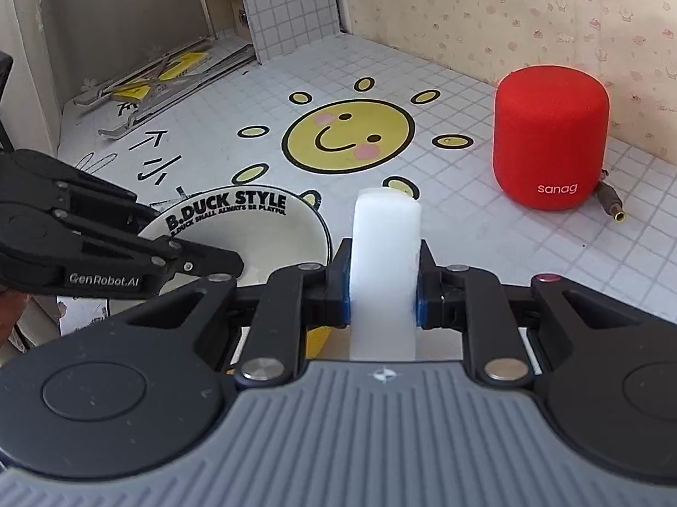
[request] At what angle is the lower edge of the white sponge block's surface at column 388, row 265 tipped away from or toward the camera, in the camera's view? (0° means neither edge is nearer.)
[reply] away by 2°
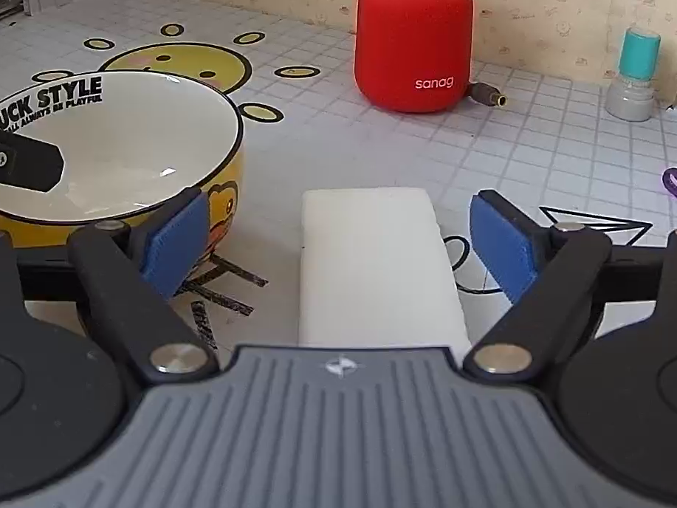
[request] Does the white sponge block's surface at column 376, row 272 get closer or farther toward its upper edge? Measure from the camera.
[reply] farther
